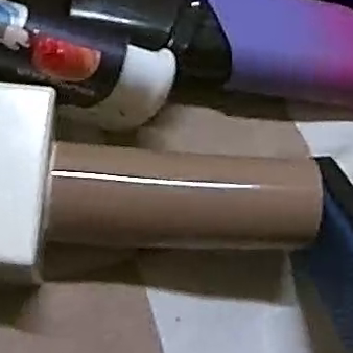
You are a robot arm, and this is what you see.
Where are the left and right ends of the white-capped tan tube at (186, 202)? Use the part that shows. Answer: (48, 191) and (323, 206)
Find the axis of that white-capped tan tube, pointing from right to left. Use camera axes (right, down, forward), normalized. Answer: x=-0.99, y=-0.07, z=-0.13
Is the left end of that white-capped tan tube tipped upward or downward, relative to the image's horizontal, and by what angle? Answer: 3° upward
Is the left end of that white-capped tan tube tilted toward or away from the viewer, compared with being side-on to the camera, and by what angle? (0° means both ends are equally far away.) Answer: 9° toward the viewer
